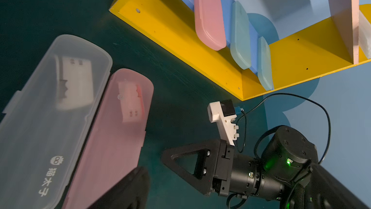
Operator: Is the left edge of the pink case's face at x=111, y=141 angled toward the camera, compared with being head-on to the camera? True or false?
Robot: True.
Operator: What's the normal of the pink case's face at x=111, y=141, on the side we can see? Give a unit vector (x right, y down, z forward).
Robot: [0.67, -0.20, -0.71]
